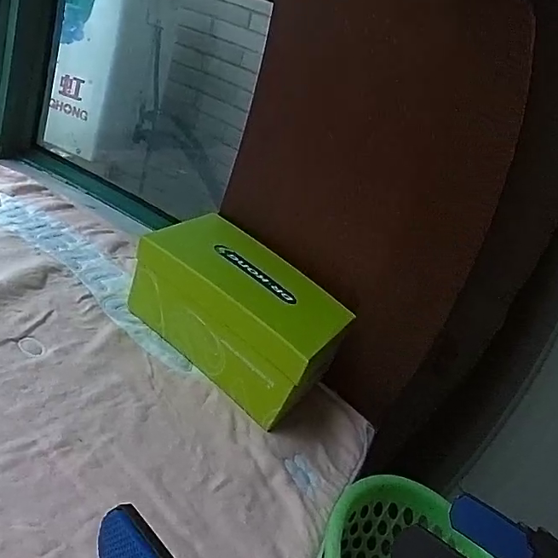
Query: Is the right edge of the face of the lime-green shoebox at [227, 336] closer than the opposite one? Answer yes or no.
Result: yes
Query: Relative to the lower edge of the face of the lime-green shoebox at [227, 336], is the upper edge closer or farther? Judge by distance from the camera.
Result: closer
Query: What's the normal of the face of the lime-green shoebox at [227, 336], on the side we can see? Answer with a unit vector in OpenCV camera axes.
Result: (-0.45, 0.23, -0.87)
